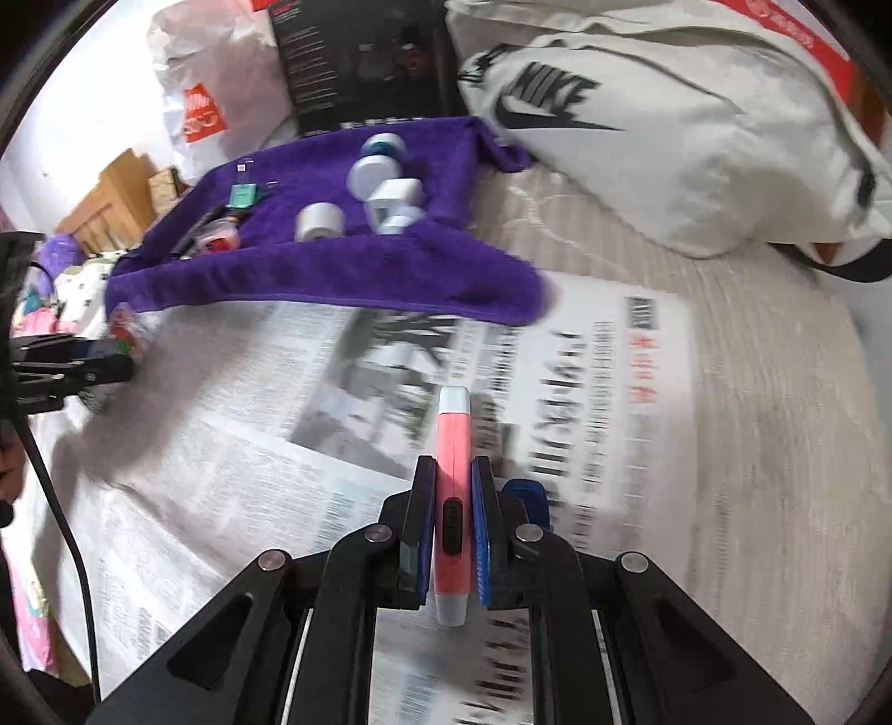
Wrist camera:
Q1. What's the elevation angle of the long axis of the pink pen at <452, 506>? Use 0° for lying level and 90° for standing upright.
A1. 7°.

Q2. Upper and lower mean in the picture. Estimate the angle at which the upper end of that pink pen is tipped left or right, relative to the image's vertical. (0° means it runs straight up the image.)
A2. 1° right.

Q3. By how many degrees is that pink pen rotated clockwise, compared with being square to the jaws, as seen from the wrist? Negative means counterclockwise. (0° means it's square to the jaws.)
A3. 1

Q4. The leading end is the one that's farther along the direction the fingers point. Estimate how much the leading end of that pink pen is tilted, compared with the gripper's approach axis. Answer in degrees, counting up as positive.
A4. 50

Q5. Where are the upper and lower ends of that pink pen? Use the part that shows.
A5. <454, 386> and <450, 626>

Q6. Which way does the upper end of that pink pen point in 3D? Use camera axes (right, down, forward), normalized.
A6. (0.02, -0.89, 0.46)

